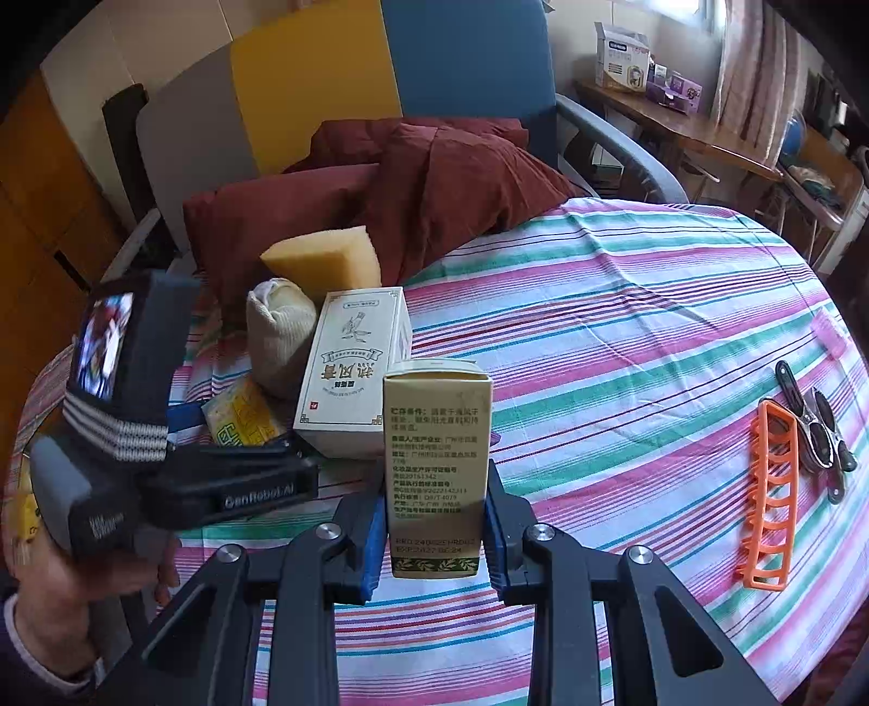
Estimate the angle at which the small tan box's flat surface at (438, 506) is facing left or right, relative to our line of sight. 3 degrees right
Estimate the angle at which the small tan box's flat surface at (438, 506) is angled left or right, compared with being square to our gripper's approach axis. 1 degree right
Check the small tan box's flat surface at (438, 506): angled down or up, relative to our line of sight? Down
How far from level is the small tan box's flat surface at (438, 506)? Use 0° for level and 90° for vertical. 39 degrees
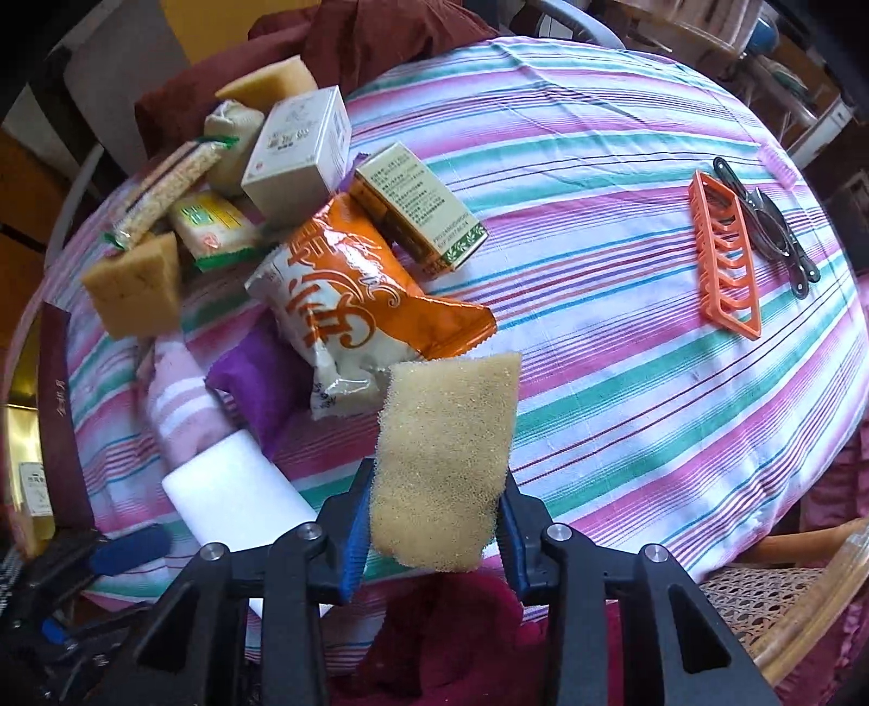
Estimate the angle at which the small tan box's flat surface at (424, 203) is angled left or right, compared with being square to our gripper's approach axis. 16 degrees right
